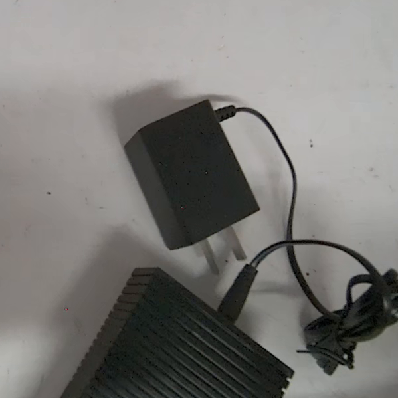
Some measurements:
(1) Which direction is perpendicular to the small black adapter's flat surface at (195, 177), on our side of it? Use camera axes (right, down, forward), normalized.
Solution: [0.40, -0.18, -0.90]
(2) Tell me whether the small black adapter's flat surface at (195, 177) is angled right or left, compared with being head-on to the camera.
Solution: right
